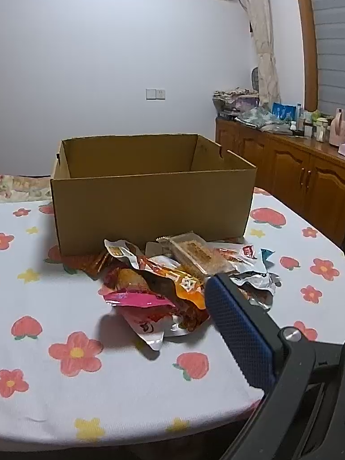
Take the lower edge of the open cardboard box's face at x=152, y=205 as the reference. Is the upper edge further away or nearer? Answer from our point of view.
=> nearer
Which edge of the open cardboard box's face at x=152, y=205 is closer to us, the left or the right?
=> left
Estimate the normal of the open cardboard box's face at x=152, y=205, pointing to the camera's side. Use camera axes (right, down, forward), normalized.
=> [0.30, 0.55, -0.78]
